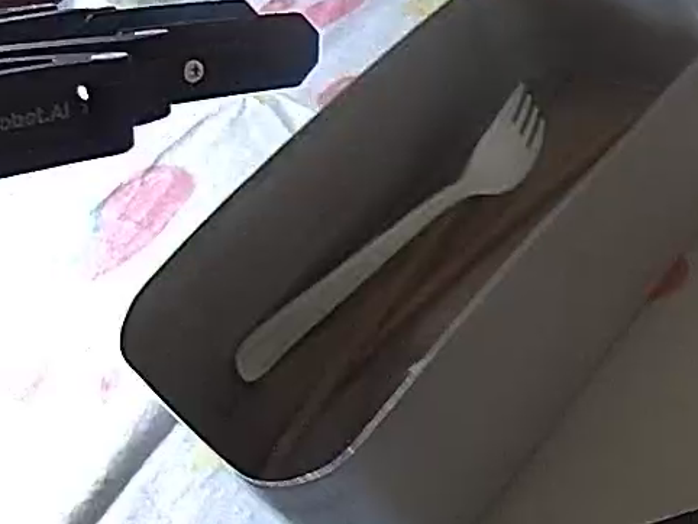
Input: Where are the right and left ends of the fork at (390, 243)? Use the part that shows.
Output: (552, 122) and (234, 370)
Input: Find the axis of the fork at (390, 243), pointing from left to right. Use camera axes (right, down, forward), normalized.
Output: (0.80, -0.60, -0.05)
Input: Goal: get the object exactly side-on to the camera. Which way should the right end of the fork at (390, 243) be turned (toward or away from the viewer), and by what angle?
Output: 0 deg
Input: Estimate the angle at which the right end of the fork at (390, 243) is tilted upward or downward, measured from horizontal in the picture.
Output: up by 38 deg
